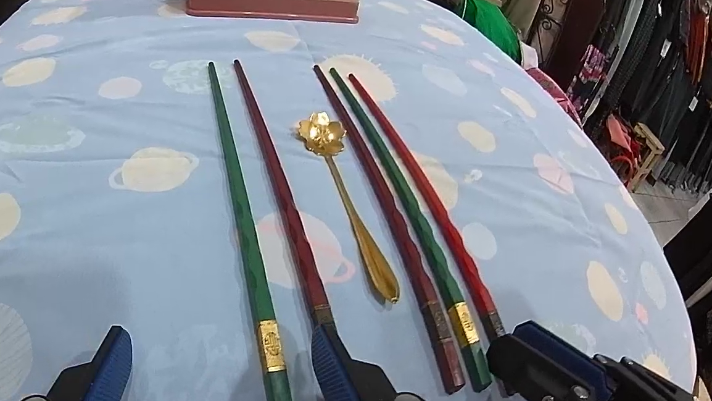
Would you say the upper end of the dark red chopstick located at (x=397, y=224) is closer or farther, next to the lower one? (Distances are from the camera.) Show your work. Ends: upper (x=314, y=66); lower (x=457, y=390)
Axis, lower to upper (right, down, forward): [-0.31, -0.73, 0.61]
Result: Farther.
